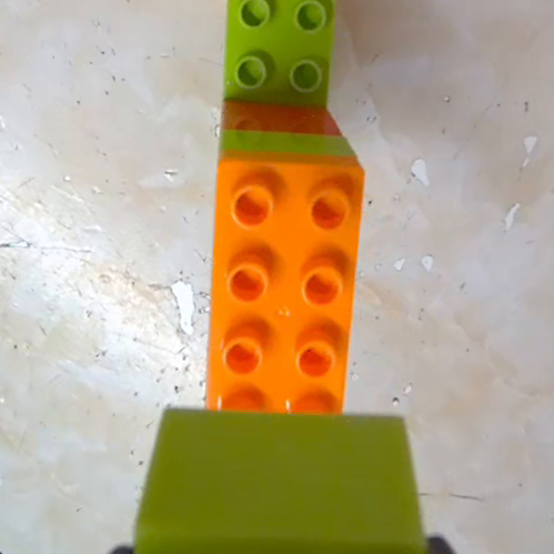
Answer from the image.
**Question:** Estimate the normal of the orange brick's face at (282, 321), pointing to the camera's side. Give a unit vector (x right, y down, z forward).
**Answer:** x=-0.01, y=0.33, z=-0.94

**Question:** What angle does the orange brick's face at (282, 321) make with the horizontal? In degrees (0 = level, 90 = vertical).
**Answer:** 4 deg

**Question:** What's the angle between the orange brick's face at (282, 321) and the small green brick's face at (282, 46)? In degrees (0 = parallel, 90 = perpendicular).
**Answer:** 4 deg

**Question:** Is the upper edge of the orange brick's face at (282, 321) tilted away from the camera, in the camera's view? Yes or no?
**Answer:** no

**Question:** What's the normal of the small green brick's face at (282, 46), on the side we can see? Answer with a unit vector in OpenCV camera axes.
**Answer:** x=0.04, y=0.38, z=-0.93

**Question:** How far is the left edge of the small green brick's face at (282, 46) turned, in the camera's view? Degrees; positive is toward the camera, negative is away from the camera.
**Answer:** 3

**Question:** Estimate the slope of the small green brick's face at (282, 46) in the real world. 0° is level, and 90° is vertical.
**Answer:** 1 deg

